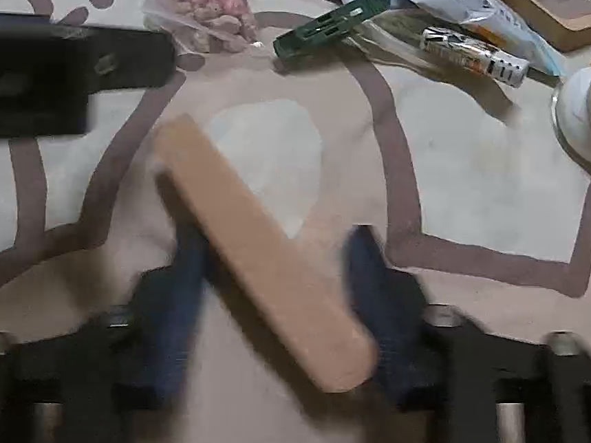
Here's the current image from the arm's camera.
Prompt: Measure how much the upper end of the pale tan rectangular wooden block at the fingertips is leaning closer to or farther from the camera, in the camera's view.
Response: 25° farther

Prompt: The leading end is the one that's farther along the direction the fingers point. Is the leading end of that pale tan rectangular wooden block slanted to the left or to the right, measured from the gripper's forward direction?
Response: left

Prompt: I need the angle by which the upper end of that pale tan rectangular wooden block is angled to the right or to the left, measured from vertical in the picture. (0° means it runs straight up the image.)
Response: 37° left

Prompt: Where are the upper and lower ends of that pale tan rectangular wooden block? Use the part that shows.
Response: <165, 123> and <364, 382>

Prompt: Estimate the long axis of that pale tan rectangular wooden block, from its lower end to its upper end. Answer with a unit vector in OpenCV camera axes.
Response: [-0.59, -0.71, 0.38]

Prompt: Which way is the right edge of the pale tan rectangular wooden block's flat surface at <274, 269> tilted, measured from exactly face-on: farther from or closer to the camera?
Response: closer

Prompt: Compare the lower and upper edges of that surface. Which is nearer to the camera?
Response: lower

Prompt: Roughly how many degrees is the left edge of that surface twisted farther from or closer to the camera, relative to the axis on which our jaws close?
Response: 8° farther

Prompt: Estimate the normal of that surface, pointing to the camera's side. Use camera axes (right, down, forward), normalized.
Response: [-0.11, -0.40, -0.91]

